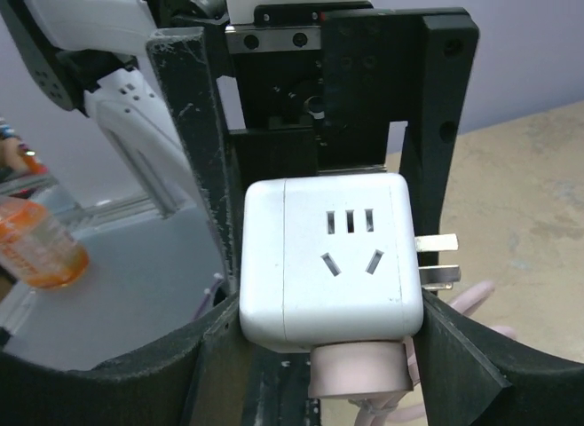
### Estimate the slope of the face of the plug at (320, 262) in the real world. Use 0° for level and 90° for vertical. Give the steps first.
Normal (right, down, forward): [-0.14, -0.41, -0.90]
Up: [-0.34, -0.75, -0.56]
Result: 30°.

